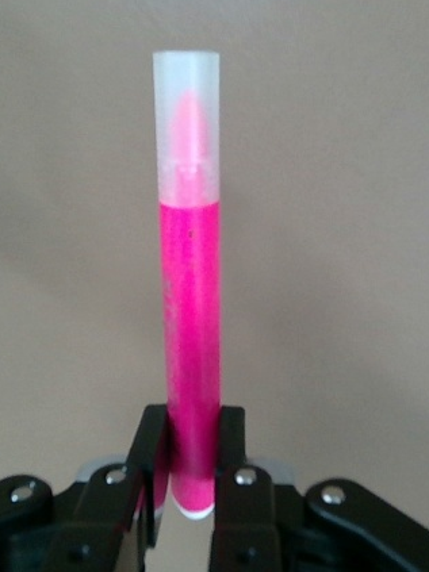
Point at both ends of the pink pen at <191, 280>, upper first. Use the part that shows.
<187, 51> and <197, 518>

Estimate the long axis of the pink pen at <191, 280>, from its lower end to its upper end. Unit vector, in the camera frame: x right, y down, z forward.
[-0.01, -0.96, -0.29]

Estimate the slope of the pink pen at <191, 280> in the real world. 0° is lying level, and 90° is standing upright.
0 degrees.

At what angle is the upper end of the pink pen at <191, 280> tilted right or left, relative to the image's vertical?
Left by 1 degree.

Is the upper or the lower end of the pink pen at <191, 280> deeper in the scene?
Lower.

